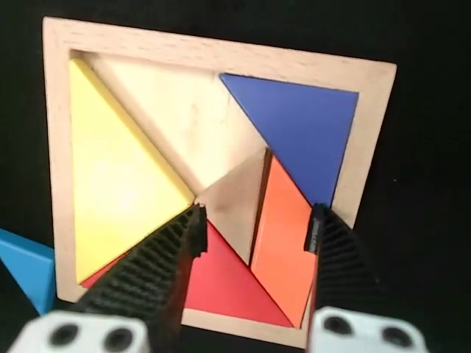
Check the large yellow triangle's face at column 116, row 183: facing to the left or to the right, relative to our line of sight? Left.
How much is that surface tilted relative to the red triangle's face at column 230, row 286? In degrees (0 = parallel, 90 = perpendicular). 2°.
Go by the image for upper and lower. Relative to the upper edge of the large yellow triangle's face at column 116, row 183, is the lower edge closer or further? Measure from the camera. Further.
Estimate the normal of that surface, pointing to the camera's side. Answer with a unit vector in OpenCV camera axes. x=-0.15, y=0.27, z=-0.95
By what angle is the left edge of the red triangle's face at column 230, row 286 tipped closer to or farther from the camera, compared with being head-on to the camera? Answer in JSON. {"direction": "farther", "degrees": 13}
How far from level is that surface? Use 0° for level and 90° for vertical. 1°.
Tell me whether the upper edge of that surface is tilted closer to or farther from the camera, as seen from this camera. Closer.
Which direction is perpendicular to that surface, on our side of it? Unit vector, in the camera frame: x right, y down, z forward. x=-0.17, y=0.31, z=-0.94
